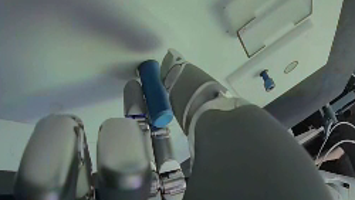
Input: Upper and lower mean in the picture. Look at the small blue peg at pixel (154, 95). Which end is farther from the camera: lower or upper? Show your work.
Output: Ends: upper (145, 61); lower (164, 129)
Axis, lower to upper (right, down, forward): x=-0.33, y=-0.77, z=0.54
Result: Upper
